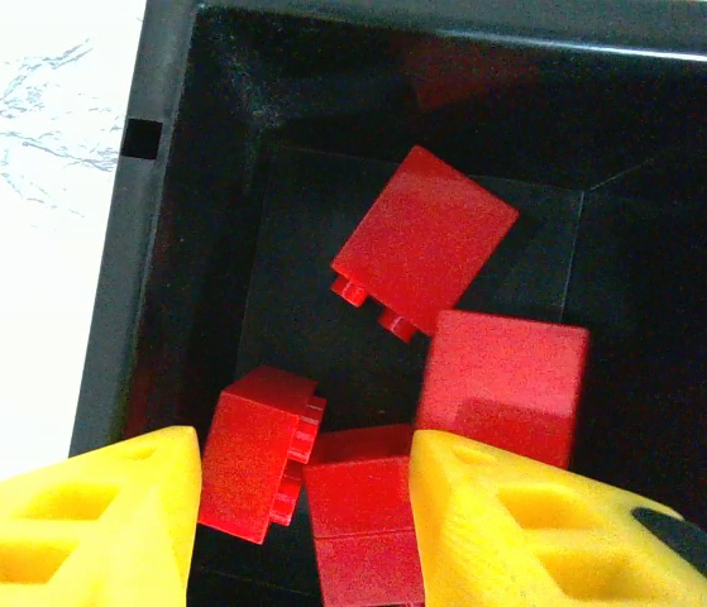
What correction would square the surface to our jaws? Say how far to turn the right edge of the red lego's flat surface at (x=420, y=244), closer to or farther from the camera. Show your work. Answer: Normal (right, down, forward): (-0.01, 0.01, -1.00)
Line between the fingertips: (1.00, 0.01, 0.09)
Result: Turn it 5° farther from the camera
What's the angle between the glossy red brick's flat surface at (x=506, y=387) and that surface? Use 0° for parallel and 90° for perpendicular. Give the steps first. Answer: Normal (right, down, forward): (-0.06, -0.05, -1.00)
Other normal: (-0.01, 0.01, -1.00)
Result: 5°
